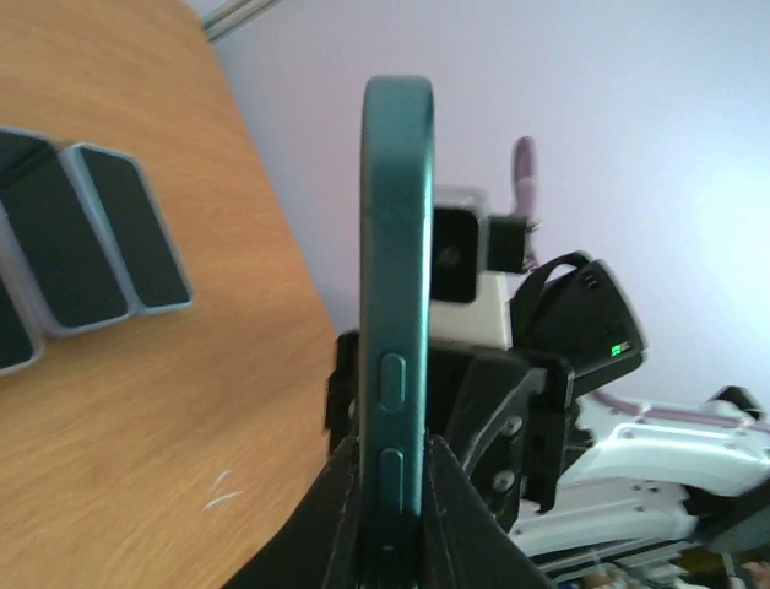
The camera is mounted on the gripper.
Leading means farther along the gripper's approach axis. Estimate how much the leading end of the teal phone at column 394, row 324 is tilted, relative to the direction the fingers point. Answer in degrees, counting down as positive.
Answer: -75
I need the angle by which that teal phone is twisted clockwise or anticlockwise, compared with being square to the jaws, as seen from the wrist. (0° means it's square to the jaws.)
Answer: 0 degrees.
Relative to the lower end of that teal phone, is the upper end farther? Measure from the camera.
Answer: No.
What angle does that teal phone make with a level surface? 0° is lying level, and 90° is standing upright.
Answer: 26 degrees.
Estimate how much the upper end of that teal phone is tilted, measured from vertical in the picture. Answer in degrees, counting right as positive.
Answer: 1
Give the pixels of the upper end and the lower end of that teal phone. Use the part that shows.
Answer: column 397, row 76 and column 391, row 588
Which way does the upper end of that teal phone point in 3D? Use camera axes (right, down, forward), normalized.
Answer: (0.01, -0.98, -0.19)
